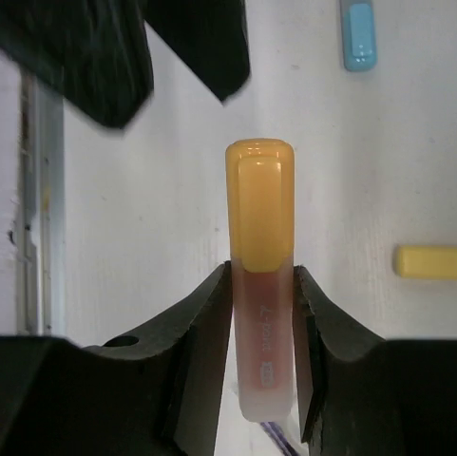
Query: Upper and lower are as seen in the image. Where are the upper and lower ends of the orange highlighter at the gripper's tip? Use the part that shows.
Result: <257, 139> and <266, 421>
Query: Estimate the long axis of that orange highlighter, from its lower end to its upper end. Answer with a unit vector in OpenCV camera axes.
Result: (-0.06, -0.94, -0.34)
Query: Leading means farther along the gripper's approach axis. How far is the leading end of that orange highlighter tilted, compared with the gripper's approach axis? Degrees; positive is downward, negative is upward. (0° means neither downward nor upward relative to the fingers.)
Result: -60
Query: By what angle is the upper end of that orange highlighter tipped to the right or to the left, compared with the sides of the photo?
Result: 2 degrees left
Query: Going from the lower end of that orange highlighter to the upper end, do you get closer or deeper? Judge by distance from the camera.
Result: closer
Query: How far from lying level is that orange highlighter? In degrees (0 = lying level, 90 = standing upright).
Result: 24 degrees
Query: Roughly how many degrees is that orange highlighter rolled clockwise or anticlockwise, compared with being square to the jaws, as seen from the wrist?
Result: 1 degree anticlockwise
